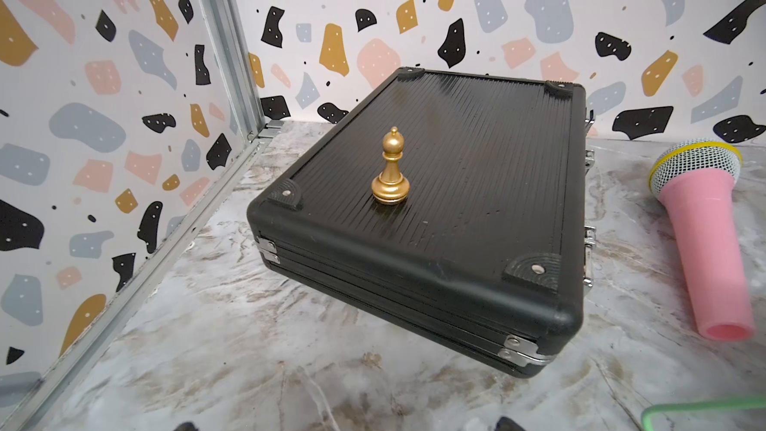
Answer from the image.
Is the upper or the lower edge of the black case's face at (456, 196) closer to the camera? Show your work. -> Normal (right, down, forward): [0.02, -0.78, -0.62]
Result: Lower.
